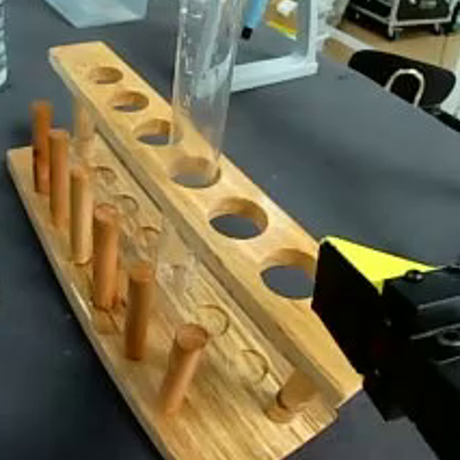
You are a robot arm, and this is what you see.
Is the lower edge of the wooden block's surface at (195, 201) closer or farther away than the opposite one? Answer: closer
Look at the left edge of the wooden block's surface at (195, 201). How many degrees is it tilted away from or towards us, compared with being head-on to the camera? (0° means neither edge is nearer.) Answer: towards by 9 deg
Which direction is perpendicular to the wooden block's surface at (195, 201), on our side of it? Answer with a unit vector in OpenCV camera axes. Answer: x=0.16, y=-0.69, z=-0.71
